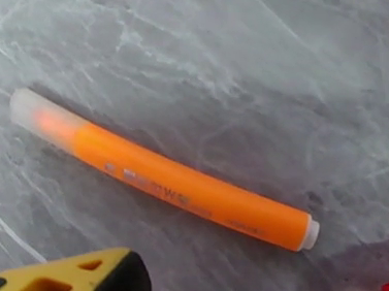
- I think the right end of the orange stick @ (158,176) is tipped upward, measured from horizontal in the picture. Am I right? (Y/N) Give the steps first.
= Ends: right (316,238); left (11,97)
Result: N
